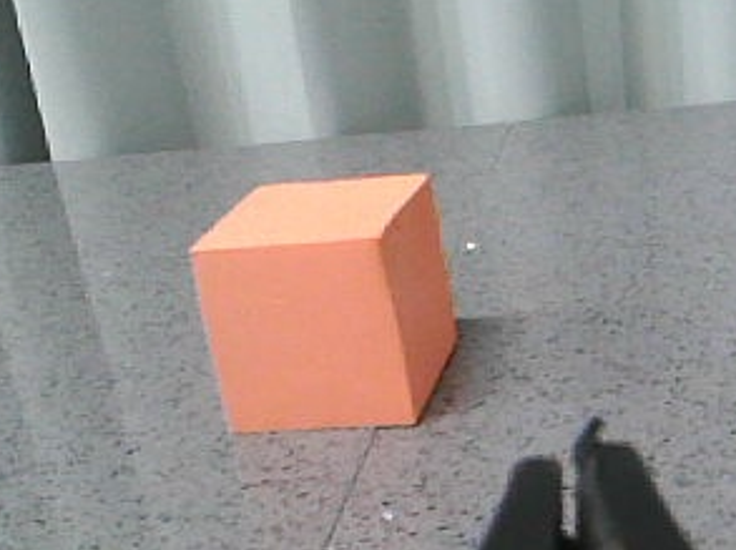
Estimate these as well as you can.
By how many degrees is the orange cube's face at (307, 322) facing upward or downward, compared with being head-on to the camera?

Down by 25°.

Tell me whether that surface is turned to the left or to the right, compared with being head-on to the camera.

Left.

